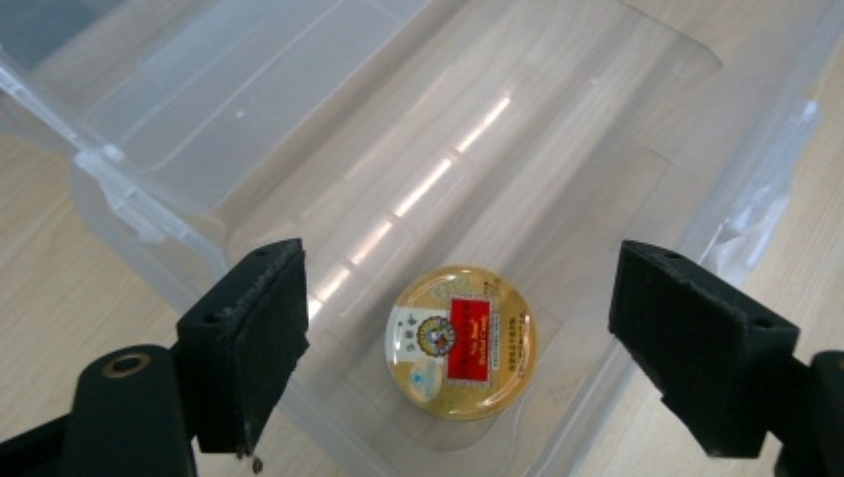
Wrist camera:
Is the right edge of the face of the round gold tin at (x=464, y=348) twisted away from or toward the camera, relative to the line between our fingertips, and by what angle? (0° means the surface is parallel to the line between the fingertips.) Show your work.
Normal (right, down, forward): x=0.00, y=-0.31, z=-0.95
Line between the fingertips: x=1.00, y=0.00, z=0.00
Result: 0 degrees
